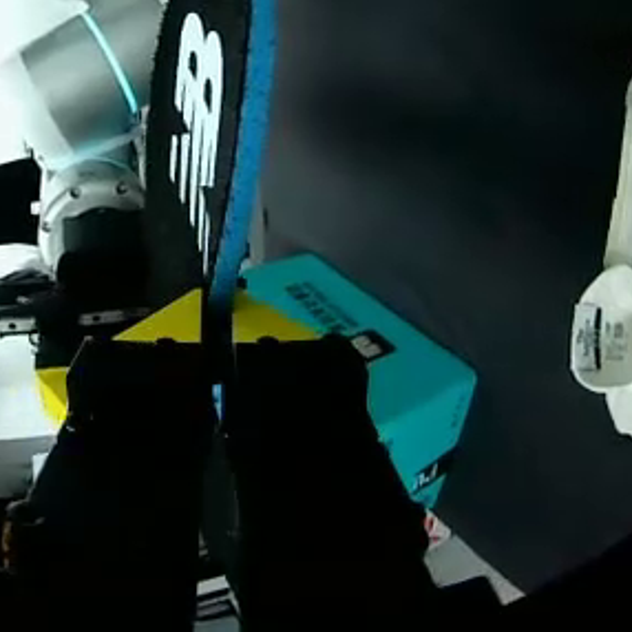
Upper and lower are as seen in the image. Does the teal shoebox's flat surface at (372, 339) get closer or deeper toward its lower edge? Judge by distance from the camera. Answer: closer
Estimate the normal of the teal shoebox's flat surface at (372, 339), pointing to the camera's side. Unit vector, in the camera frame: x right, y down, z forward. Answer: (0.00, -0.82, -0.57)
